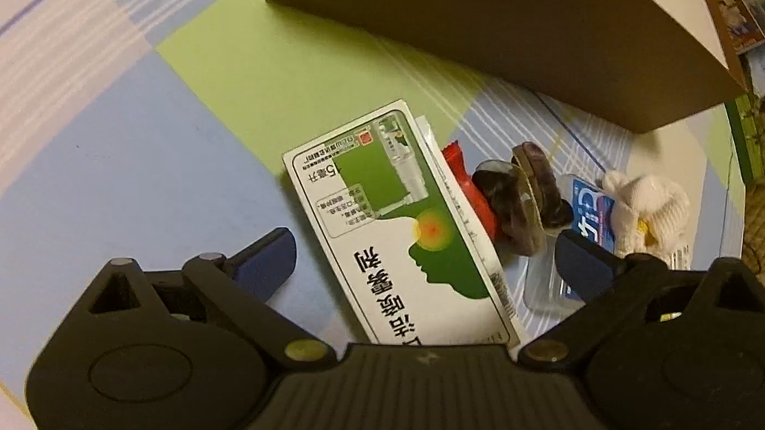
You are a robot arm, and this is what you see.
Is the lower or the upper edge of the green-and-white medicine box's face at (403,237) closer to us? The upper edge.
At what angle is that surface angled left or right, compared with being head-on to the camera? 1° left.
